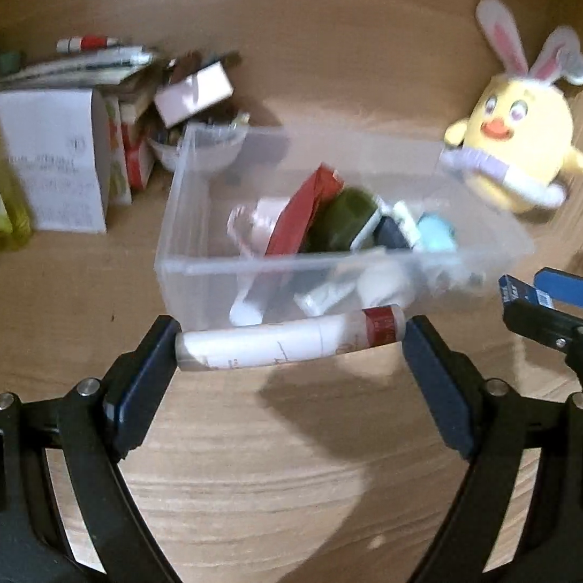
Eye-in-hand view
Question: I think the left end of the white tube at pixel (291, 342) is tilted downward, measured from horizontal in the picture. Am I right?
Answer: yep

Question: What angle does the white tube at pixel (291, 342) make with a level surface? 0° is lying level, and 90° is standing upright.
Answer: 7°

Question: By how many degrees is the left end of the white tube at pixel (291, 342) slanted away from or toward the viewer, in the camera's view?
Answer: 5° toward the viewer

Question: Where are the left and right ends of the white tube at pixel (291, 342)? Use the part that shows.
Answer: (176, 354) and (405, 320)

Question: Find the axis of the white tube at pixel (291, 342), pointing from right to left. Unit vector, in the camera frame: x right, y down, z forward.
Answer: x=-0.99, y=0.13, z=-0.10

